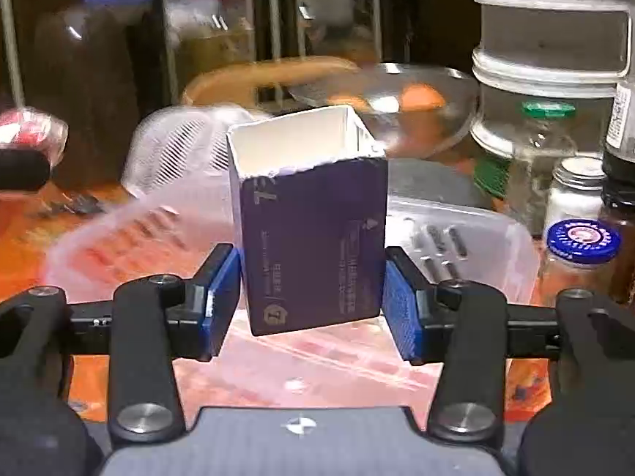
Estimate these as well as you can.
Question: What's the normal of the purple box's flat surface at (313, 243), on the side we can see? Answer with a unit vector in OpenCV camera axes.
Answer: [0.11, 0.45, -0.89]

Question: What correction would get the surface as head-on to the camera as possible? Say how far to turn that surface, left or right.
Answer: Turn it 7 degrees left

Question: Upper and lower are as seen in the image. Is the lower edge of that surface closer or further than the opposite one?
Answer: Further

